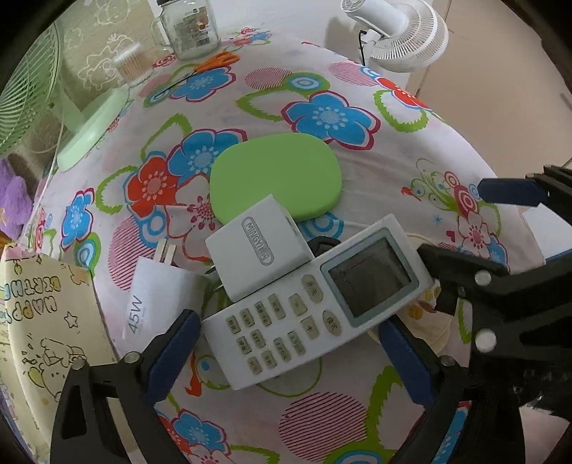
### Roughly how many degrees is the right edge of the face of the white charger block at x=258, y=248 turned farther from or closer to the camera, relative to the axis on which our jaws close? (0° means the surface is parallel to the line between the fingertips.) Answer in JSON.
{"direction": "closer", "degrees": 11}

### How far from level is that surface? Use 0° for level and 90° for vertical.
8°.

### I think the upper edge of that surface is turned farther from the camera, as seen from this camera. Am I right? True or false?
True.

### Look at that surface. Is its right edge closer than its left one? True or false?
True.

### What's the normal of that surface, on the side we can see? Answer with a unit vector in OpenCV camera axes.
[-0.18, -0.27, -0.94]

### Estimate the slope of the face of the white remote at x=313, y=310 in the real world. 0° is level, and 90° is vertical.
7°.

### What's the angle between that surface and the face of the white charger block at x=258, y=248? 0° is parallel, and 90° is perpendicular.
1°.

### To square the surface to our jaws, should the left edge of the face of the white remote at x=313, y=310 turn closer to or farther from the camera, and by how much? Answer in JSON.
{"turn": "closer", "degrees": 10}

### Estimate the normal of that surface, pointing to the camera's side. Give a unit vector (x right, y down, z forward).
[-0.17, -0.27, -0.95]

